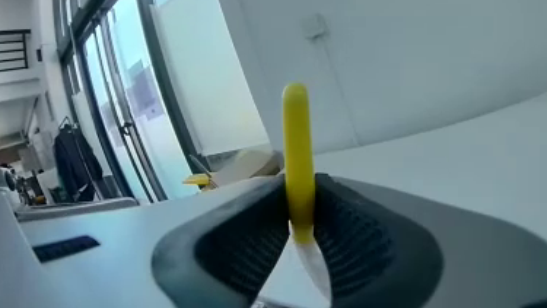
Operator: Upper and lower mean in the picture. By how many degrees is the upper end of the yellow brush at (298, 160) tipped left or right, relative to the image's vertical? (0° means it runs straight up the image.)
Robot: 3° left.
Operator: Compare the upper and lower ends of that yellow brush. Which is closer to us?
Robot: The upper end.
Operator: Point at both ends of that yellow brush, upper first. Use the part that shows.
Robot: (295, 83) and (303, 243)
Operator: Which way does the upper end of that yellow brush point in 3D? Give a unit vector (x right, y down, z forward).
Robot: [-0.06, -0.95, -0.30]
